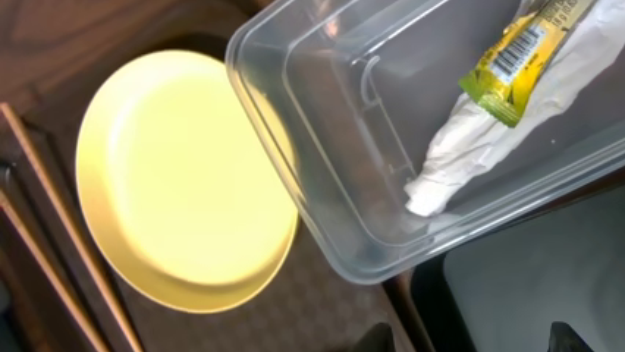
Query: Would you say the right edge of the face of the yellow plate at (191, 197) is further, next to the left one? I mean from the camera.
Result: nope
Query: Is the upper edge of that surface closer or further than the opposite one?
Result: closer
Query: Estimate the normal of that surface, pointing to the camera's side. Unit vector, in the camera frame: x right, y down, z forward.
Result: [-0.50, 0.13, -0.86]
